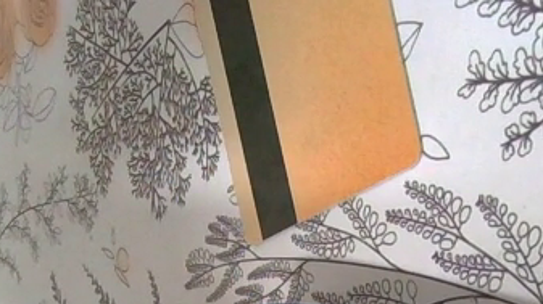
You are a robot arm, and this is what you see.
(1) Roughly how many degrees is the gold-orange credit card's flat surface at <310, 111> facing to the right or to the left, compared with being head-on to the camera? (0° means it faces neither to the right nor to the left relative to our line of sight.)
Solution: 49 deg left
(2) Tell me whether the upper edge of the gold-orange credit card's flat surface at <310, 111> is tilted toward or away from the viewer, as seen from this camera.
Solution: Away
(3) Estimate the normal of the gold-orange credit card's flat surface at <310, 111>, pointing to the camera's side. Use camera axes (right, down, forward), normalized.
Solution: x=-0.79, y=-0.07, z=-0.61
